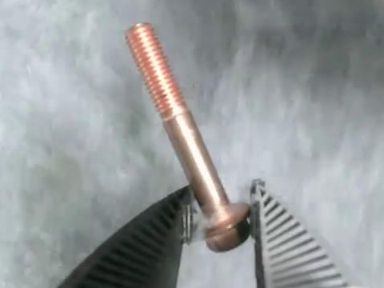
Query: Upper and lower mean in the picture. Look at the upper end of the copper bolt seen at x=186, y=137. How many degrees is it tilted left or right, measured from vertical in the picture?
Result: Left by 25°
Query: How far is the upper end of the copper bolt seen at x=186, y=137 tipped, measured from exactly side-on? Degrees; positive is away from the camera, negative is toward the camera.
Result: 2
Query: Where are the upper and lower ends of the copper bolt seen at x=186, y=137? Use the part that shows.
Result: x=134, y=25 and x=236, y=246
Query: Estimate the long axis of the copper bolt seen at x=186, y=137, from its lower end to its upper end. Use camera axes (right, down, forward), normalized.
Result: x=-0.42, y=-0.91, z=0.00
